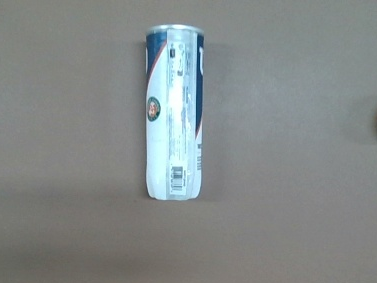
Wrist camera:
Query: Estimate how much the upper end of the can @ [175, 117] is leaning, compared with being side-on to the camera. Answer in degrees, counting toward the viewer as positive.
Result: -3
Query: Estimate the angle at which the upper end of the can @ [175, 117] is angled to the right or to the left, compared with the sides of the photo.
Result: 0 degrees.
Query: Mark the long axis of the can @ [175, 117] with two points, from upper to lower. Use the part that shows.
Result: [174, 25] and [175, 199]
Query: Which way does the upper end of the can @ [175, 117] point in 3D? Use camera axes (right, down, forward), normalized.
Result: (0.00, -1.00, -0.01)
